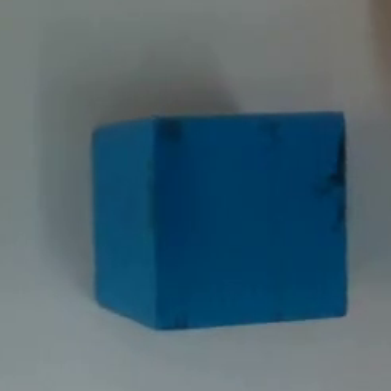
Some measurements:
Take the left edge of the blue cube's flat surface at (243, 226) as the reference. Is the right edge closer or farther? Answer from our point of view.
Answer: farther
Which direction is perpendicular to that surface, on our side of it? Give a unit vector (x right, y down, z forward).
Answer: [0.37, -0.02, -0.93]
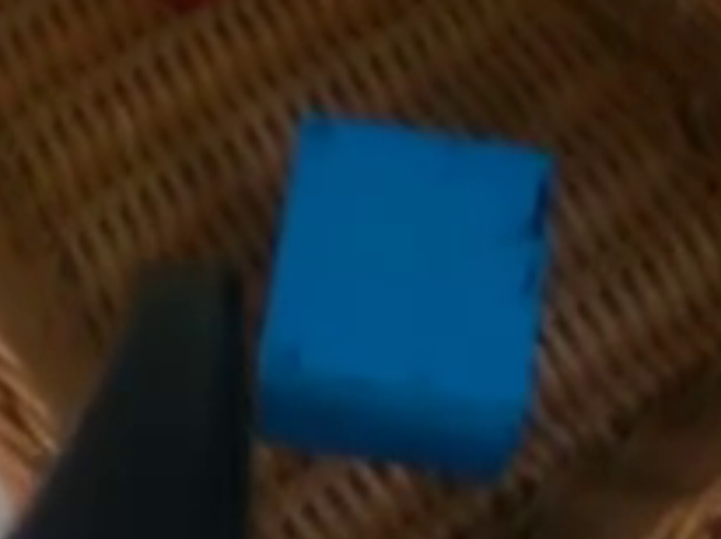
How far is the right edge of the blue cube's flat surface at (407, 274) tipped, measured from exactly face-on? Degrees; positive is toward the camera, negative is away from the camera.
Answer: -4
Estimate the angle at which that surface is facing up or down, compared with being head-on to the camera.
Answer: 20° up
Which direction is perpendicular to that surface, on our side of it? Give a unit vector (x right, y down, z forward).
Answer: [0.05, -0.34, -0.94]
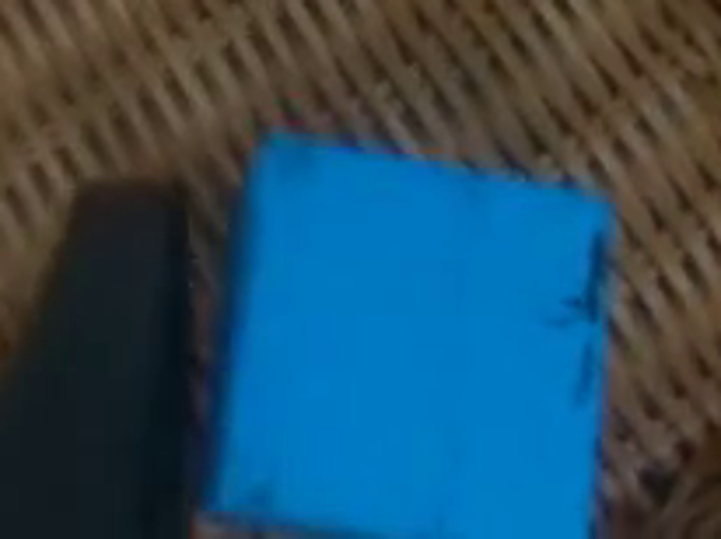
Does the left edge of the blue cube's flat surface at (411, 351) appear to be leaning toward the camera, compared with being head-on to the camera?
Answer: yes
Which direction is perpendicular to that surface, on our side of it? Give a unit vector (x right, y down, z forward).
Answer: [0.14, -0.12, -0.98]
